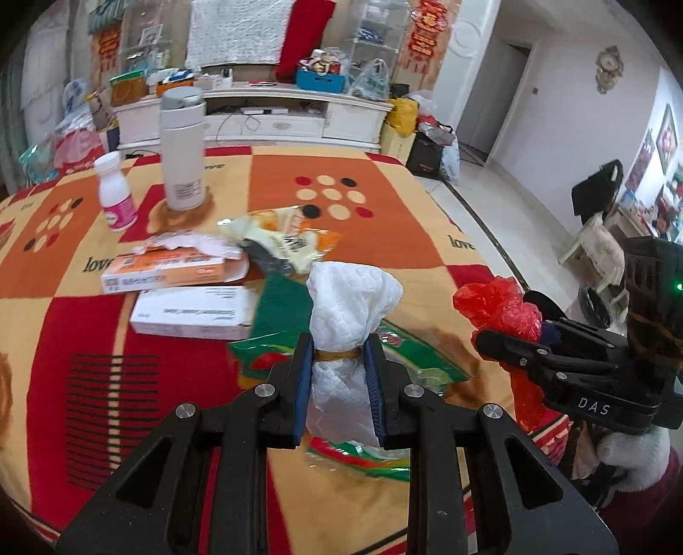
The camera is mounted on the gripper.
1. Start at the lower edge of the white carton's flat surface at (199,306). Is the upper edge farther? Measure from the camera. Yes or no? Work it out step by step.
Normal (right, down, forward): x=0.19, y=-0.66, z=-0.73
Result: Yes
